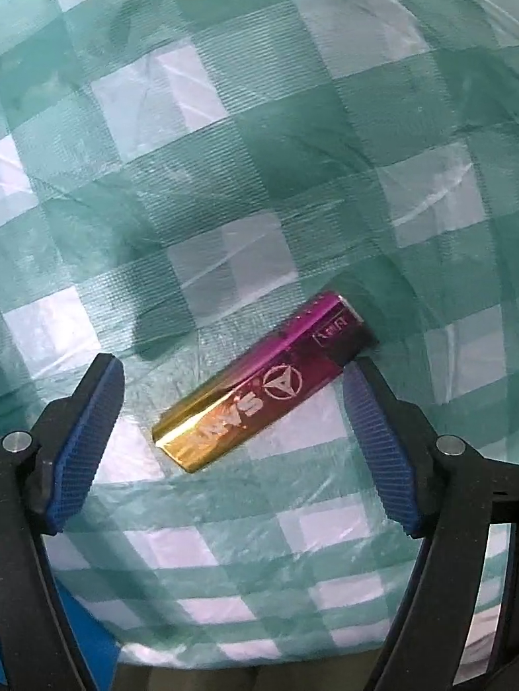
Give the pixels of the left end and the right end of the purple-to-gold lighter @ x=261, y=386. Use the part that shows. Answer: x=163, y=454 and x=356, y=312
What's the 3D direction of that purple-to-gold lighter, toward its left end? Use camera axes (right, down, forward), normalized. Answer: (-0.76, 0.60, 0.24)
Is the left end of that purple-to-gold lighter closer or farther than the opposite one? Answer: Farther.
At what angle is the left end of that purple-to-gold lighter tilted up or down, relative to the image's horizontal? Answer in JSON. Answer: {"direction": "down", "degrees": 36}
